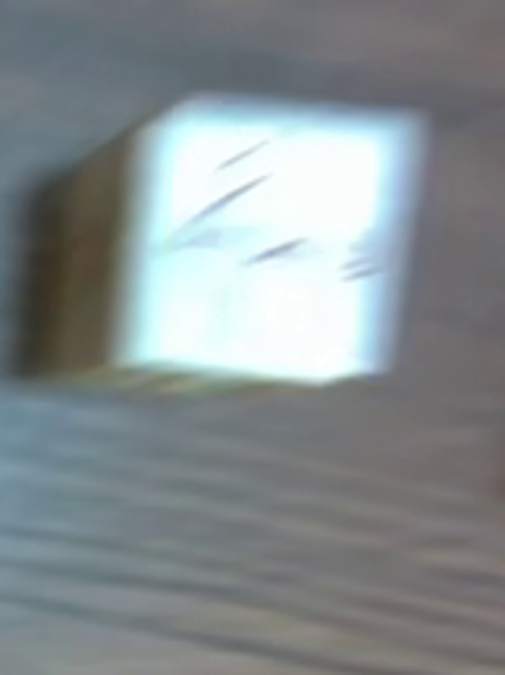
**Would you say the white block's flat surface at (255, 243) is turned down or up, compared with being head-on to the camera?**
up

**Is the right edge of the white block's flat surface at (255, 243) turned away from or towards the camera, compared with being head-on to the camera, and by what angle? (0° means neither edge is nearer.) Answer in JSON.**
{"direction": "away", "degrees": 30}

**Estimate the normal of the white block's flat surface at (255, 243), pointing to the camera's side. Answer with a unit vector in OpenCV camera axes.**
(0.50, -0.10, -0.86)

